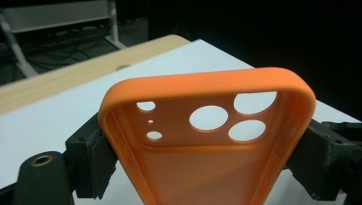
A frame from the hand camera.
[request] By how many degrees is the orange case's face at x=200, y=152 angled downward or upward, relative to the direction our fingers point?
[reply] 18° down
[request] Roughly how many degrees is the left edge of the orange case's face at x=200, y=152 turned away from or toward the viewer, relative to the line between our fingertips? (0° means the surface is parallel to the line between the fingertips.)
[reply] 1° away
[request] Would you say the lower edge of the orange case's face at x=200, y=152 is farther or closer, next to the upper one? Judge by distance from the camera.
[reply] farther
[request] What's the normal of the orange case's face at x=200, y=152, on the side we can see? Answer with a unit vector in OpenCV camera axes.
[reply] x=-0.02, y=0.58, z=-0.81
